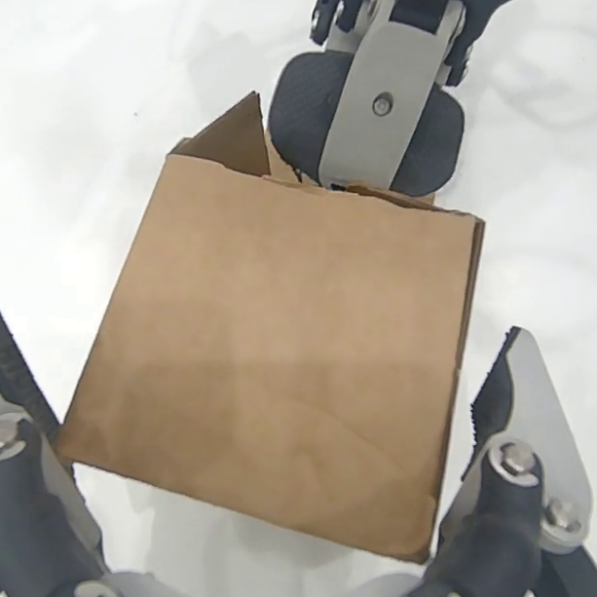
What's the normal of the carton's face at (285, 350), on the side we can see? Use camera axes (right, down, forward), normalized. x=-0.04, y=-0.35, z=-0.94
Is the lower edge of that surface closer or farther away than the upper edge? Closer
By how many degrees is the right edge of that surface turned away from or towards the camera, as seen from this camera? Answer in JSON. {"direction": "towards", "degrees": 4}
